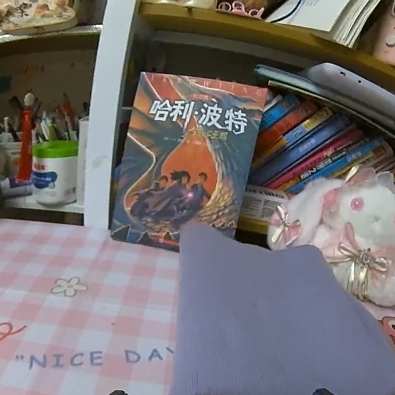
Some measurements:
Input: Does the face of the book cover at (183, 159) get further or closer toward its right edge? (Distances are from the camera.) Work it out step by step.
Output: Normal (right, down, forward): (-0.19, 0.04, -0.98)
Result: closer
